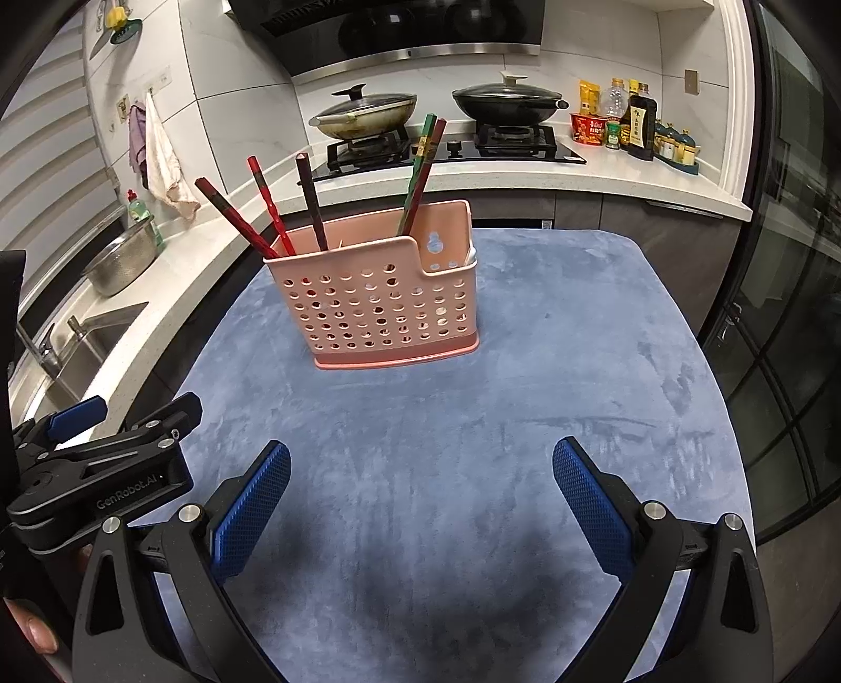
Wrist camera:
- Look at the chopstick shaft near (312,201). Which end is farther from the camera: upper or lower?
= lower
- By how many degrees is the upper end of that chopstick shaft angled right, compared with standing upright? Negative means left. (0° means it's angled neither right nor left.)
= 3
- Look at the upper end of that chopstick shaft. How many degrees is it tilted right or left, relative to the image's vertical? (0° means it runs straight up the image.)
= 14 degrees left
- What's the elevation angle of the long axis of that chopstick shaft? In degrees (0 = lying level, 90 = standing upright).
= 66 degrees
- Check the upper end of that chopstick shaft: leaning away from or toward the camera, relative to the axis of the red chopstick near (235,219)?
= toward
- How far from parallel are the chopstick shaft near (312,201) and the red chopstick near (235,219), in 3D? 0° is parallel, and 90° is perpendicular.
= 30 degrees
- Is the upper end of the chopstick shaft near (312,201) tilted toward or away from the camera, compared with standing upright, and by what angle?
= 23 degrees toward
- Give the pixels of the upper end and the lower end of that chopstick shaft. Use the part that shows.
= (300,152) and (325,251)
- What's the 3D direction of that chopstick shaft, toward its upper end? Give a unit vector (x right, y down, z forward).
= (0.06, -0.40, -0.91)
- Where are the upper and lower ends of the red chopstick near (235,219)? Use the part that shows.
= (197,178) and (275,260)
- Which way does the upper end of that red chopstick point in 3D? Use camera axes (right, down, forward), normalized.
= (-0.41, -0.52, -0.75)
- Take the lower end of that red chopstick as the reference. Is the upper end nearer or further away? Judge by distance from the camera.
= nearer
